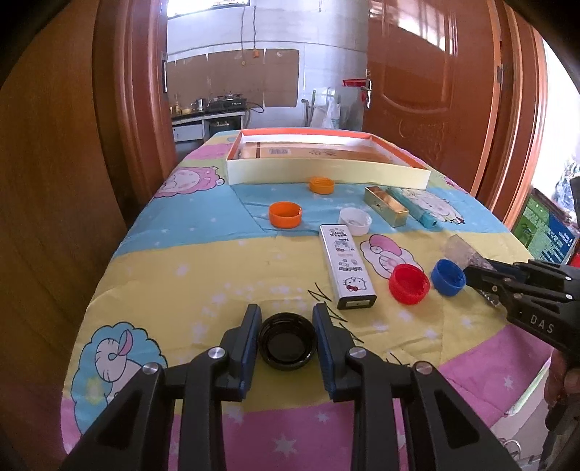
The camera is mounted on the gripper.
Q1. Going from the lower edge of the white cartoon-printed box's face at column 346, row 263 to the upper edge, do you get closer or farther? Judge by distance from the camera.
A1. farther

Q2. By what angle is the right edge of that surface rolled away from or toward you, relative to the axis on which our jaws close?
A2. 1 deg away

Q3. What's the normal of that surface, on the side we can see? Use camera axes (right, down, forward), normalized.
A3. [0.04, -0.80, -0.59]

